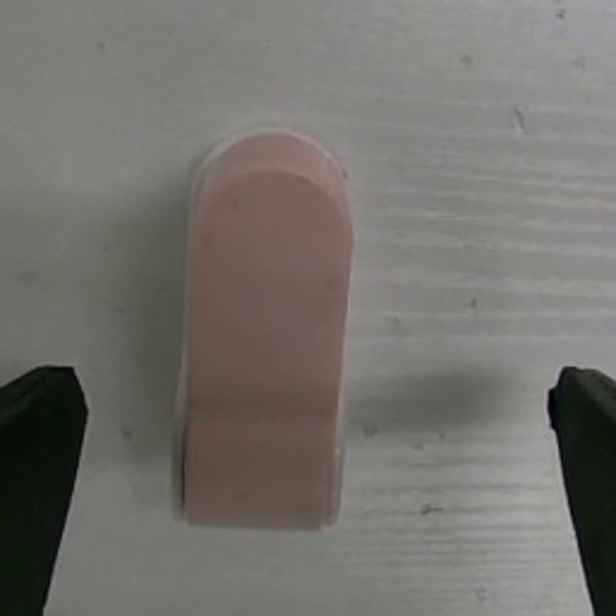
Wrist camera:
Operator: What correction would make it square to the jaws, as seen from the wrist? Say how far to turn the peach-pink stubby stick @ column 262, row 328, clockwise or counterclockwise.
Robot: Turn it counterclockwise by 8 degrees
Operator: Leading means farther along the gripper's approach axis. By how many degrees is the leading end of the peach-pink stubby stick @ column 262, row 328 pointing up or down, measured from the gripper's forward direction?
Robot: Up by 59 degrees
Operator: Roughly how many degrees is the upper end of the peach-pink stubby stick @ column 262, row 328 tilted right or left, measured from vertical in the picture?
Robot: Right by 5 degrees
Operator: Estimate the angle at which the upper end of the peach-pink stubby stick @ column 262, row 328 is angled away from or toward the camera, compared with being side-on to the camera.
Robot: Toward the camera by 24 degrees
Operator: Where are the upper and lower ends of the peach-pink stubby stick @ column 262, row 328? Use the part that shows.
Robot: column 277, row 133 and column 246, row 527
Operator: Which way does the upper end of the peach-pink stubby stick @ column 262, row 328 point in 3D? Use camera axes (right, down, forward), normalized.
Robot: [0.09, -0.93, -0.37]
